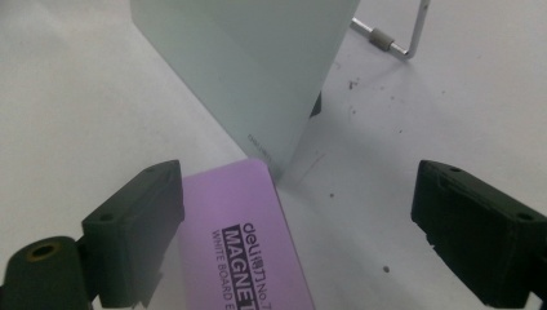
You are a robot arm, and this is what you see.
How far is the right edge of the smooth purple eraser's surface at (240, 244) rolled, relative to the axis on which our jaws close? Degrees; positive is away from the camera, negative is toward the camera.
-4
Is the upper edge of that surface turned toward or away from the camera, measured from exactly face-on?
Away.
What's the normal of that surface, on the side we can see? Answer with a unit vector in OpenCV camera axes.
x=-0.07, y=-0.49, z=-0.87
